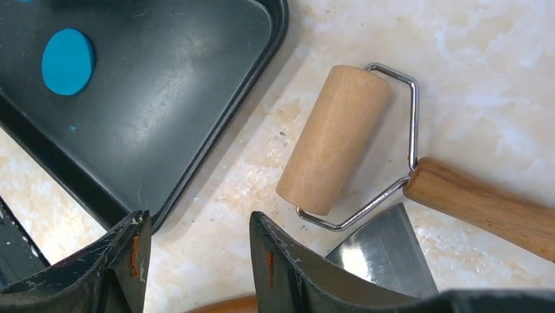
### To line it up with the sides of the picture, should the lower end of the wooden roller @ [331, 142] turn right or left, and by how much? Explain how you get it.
Ends: lower [301, 208]; upper [363, 70]
Result: Turn it 24° right

